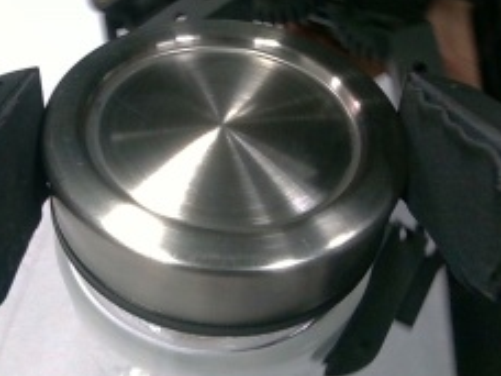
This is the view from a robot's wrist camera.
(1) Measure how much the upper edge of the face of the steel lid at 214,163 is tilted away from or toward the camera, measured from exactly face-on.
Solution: away by 37 degrees
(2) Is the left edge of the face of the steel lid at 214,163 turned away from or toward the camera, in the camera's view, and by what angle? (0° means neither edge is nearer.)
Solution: toward by 4 degrees
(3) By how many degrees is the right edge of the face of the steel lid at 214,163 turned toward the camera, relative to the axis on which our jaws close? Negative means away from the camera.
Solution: -1
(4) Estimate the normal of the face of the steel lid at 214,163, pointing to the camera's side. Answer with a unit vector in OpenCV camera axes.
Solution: (0.12, -0.55, -0.82)
